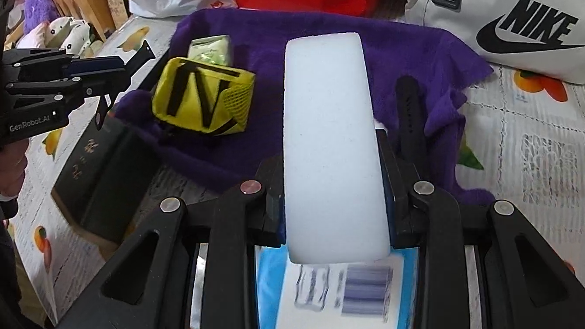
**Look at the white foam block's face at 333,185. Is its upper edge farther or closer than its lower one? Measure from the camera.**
farther

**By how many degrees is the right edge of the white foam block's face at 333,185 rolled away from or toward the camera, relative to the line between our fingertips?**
away by 1 degree

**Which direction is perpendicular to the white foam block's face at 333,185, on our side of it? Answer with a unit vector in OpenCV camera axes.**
[-0.12, -0.26, -0.96]

